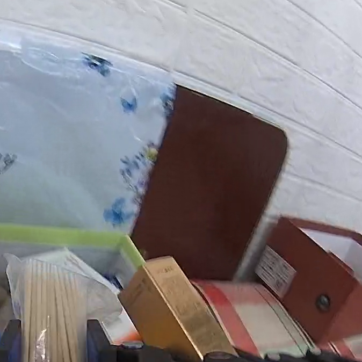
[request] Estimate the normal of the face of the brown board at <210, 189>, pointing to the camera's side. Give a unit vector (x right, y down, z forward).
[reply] x=0.49, y=0.37, z=-0.79
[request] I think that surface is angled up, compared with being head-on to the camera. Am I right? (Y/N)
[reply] N
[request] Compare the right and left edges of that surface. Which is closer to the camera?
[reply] Left
